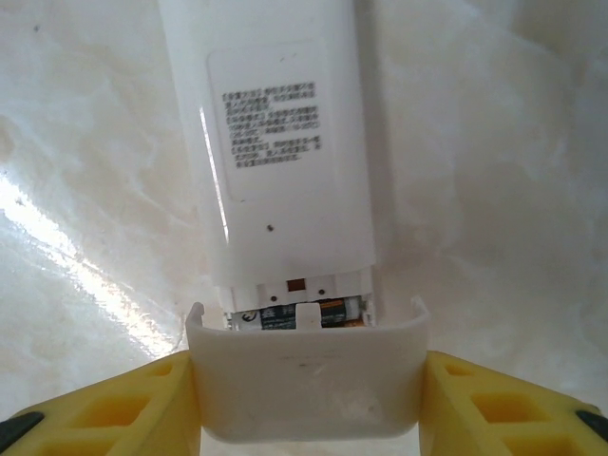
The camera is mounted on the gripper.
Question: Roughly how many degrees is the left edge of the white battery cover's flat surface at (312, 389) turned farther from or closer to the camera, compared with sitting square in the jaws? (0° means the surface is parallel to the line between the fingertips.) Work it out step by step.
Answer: Normal (right, down, forward): (0.04, 0.23, -0.97)
Line between the fingertips: (1.00, 0.00, 0.00)
Result: Closer to the camera by 2 degrees

